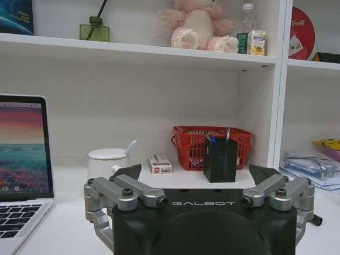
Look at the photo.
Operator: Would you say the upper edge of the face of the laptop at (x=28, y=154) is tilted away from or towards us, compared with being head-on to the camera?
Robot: Towards
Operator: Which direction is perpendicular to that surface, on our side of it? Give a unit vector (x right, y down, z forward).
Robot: (0.12, 0.33, -0.94)
